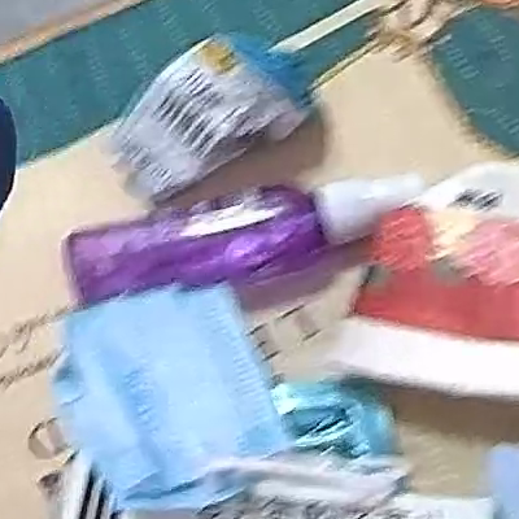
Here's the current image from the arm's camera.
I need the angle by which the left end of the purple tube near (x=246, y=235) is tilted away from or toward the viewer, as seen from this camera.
toward by 3 degrees
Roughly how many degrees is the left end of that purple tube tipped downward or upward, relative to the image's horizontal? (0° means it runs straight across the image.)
down by 13 degrees
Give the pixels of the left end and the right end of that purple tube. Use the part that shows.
(x=67, y=270) and (x=424, y=187)
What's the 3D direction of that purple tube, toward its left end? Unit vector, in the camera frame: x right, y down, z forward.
x=-0.97, y=0.25, z=-0.06
